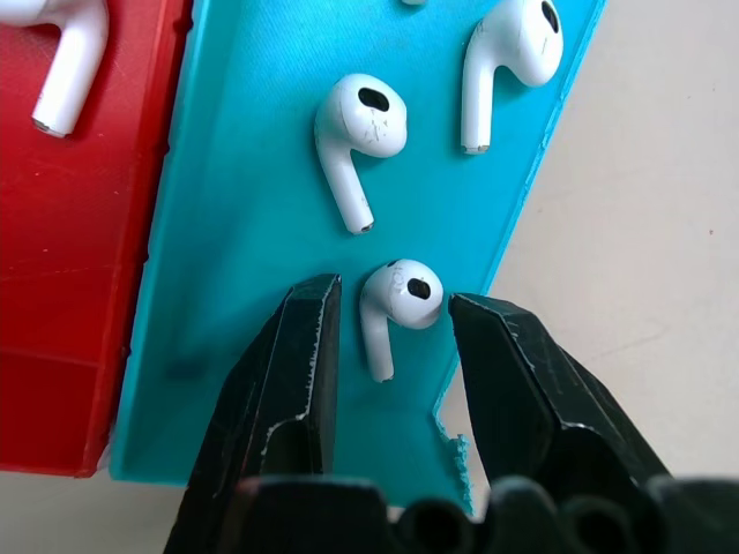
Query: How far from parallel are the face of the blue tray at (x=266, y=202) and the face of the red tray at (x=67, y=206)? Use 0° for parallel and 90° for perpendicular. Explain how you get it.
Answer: Normal (right, down, forward): x=0.22, y=0.29, z=-0.93
Other normal: x=0.15, y=0.31, z=-0.94
Result: 5°
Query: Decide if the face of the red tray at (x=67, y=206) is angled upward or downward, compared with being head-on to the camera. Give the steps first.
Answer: Normal (right, down, forward): x=0.15, y=0.31, z=-0.94
Result: down
